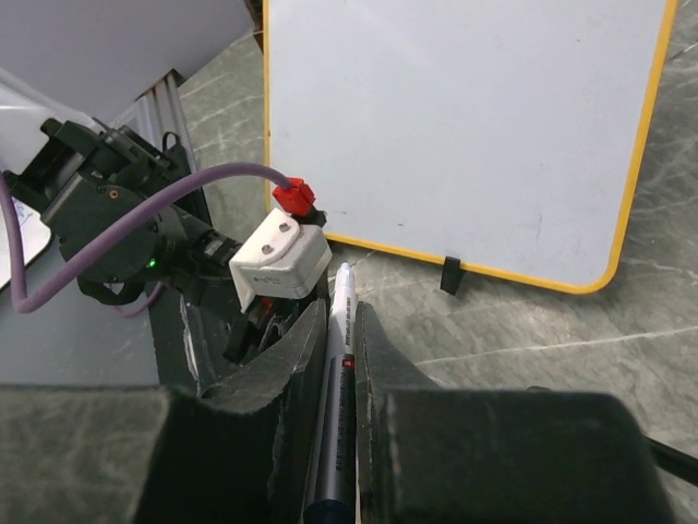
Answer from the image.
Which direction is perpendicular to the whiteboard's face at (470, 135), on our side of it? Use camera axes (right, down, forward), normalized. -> [-0.59, 0.21, -0.78]
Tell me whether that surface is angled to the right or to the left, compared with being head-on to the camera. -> to the left
